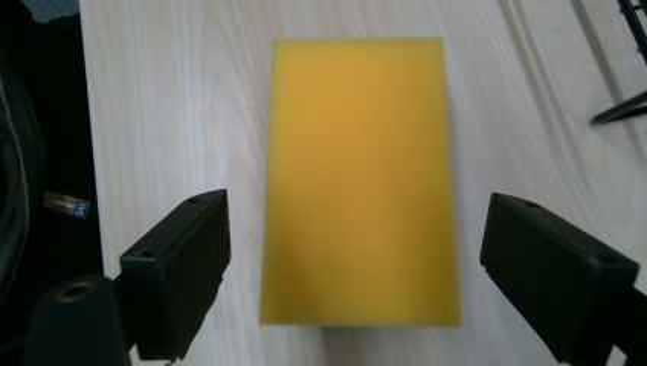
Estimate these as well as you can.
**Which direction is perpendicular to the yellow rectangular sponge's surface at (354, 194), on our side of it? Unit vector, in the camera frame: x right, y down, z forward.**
[-0.04, -0.18, -0.98]

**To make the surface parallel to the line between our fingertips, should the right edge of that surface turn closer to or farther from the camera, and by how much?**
Turn it 3° farther from the camera.

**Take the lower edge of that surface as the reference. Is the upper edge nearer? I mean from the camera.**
No.

